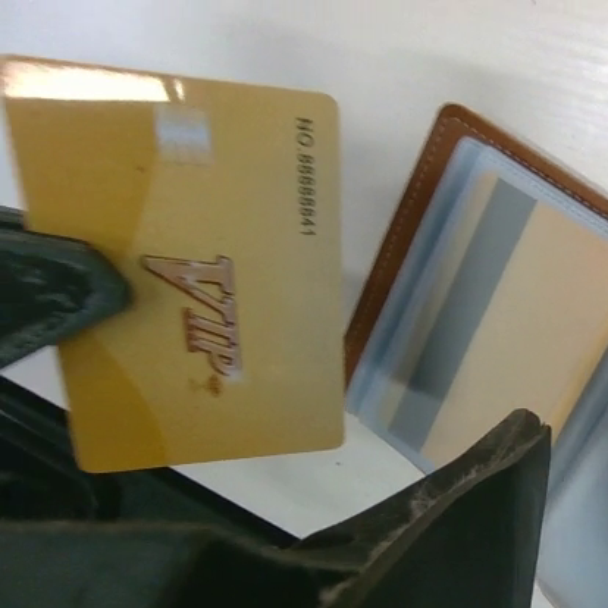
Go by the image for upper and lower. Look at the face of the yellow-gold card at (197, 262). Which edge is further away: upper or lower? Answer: The lower edge.
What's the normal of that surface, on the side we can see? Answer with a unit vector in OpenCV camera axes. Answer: x=-0.02, y=0.30, z=-0.95
